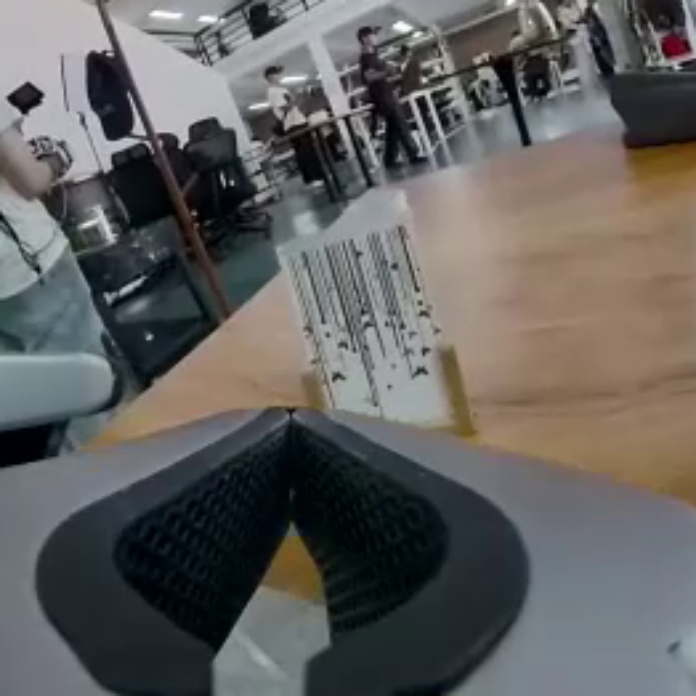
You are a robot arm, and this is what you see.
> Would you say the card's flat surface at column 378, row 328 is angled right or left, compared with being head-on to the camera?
Left.
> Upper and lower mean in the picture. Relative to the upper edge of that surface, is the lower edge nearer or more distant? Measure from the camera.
More distant.
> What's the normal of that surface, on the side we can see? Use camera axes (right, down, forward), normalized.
x=-0.21, y=0.31, z=-0.93
